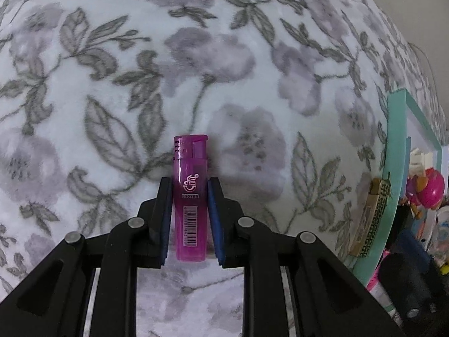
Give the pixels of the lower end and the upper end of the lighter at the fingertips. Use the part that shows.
(190, 262) and (190, 134)
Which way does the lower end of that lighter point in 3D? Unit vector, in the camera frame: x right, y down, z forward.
(0.01, 0.99, 0.10)
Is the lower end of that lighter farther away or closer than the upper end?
Farther away
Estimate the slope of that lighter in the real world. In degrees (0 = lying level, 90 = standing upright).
4°
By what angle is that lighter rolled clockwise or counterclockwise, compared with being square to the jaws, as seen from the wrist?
Counterclockwise by 1°
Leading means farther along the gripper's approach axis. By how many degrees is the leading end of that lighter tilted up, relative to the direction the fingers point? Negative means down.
70
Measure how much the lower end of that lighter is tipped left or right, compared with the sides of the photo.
0°
